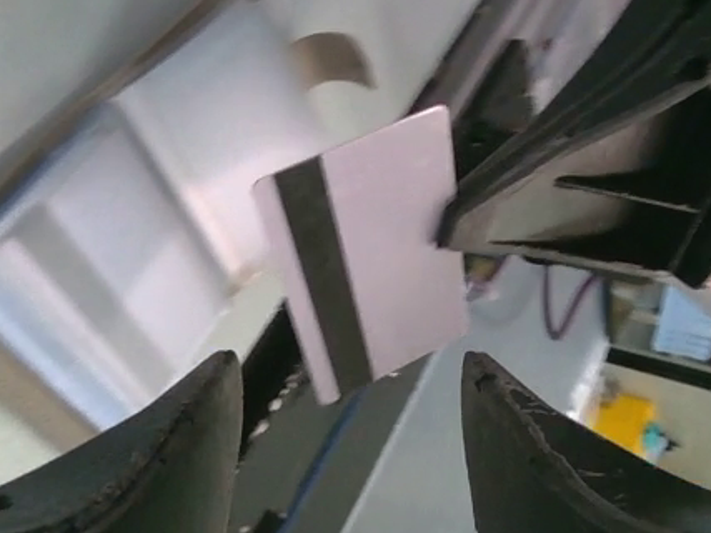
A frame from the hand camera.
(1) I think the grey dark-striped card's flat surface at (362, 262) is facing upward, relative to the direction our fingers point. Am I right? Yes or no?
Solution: yes
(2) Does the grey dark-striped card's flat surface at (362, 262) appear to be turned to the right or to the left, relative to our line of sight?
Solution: right
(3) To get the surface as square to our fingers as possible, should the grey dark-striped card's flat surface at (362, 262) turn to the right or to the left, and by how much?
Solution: turn it left by 29°
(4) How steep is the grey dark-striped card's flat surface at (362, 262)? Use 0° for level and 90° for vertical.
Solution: 30°
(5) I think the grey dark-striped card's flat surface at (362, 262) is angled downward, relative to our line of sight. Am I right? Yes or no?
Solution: yes
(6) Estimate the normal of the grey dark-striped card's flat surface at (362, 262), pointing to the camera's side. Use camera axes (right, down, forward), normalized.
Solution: [0.47, 0.49, -0.74]
